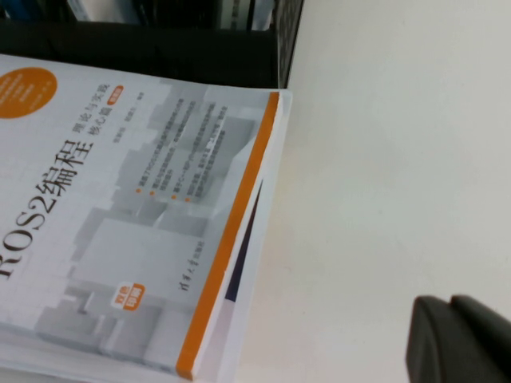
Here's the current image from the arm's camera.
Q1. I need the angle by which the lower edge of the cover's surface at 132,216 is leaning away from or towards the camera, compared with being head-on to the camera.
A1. towards by 35 degrees

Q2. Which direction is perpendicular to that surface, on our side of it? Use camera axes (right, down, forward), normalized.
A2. (-0.03, -0.60, -0.80)

